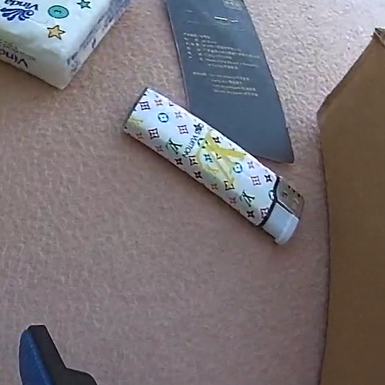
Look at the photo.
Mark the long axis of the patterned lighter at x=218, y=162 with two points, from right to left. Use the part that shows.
x=297, y=227 and x=134, y=105
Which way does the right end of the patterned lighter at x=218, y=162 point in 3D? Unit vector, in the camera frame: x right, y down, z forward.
x=0.82, y=0.56, z=0.07
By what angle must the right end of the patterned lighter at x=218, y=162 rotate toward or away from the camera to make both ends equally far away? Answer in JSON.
{"turn": "toward", "degrees": 5}
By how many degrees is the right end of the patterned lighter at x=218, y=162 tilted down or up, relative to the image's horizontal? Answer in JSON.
{"direction": "down", "degrees": 37}
